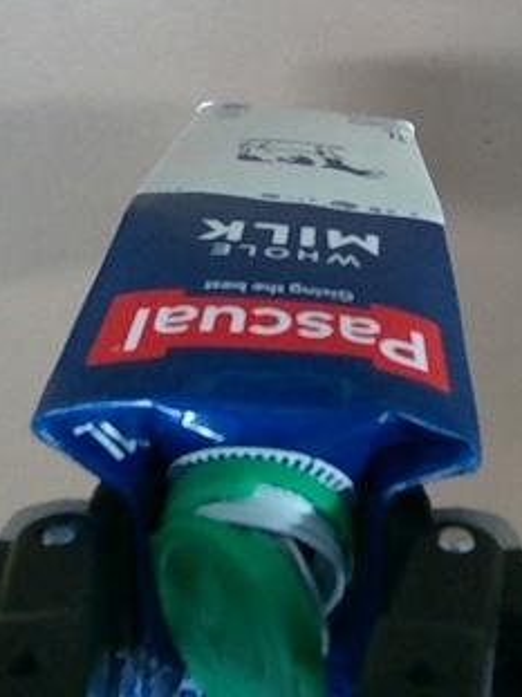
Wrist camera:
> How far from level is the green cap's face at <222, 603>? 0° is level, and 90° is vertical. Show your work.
Normal (right, down, forward): (-0.45, 0.19, -0.87)
Up: (-0.05, 0.48, -0.88)
Result: 29°
